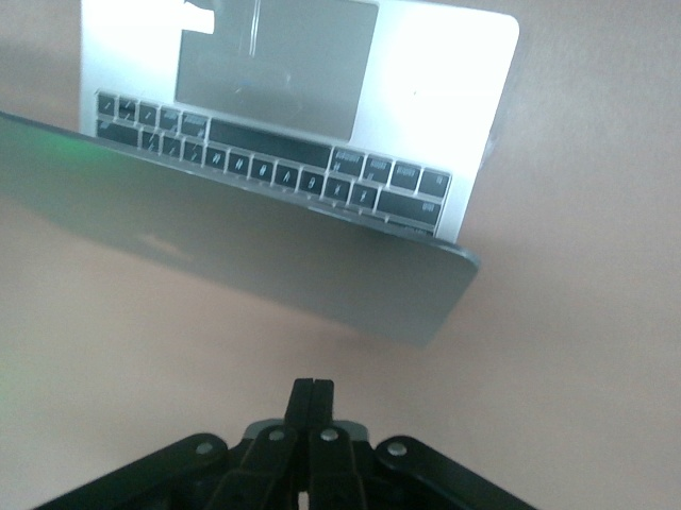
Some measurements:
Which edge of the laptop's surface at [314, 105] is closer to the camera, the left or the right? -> the right edge
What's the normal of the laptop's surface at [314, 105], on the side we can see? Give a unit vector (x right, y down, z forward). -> (-0.24, 0.21, -0.95)
